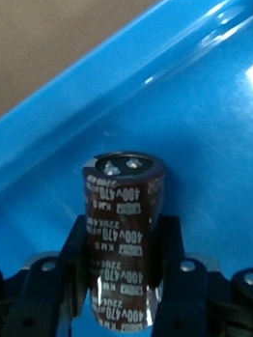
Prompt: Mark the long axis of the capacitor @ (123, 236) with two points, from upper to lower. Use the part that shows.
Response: (123, 151) and (123, 332)

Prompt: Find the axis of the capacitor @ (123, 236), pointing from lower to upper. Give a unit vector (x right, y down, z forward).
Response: x=-0.01, y=-0.96, z=-0.28

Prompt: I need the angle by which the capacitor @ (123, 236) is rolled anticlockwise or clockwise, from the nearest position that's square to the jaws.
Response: clockwise by 2 degrees

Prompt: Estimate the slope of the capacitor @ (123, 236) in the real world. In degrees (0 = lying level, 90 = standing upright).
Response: 7 degrees

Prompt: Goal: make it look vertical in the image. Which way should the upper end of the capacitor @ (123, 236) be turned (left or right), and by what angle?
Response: 0 degrees

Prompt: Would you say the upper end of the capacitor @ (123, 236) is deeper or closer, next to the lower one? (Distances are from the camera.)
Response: closer

